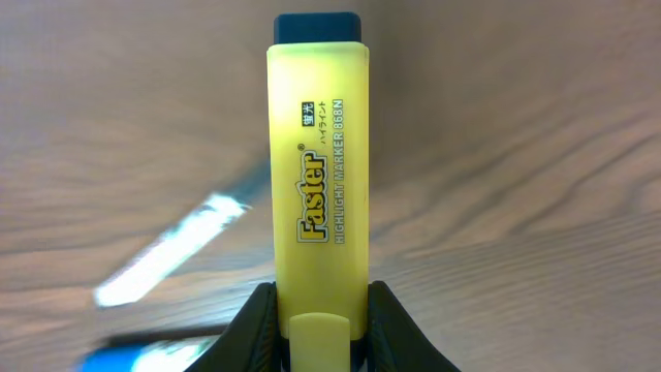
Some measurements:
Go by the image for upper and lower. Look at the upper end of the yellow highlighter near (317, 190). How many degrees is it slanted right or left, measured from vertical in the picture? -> left by 2°
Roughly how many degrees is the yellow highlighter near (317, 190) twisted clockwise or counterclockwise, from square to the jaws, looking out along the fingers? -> counterclockwise by 3°
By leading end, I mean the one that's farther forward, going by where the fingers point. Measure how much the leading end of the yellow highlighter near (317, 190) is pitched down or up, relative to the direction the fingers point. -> up by 67°
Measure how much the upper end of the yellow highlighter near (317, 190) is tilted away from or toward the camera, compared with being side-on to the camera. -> toward by 3°
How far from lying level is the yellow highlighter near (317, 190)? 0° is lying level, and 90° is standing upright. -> 6°
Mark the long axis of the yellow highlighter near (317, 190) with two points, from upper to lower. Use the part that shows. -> (310, 13) and (325, 371)
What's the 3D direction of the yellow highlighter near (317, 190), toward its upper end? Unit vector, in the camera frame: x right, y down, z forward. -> (-0.04, -1.00, -0.03)
